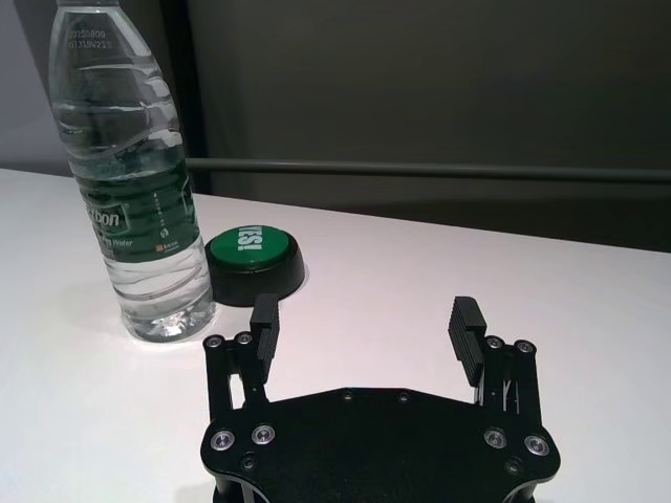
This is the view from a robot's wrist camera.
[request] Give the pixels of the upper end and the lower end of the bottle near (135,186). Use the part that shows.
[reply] (86,0) and (176,339)
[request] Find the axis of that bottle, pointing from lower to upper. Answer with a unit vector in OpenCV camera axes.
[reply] x=-0.02, y=-0.88, z=-0.48
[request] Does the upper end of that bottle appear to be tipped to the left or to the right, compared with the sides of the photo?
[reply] To the left.
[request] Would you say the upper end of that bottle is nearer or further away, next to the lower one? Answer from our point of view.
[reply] Nearer.
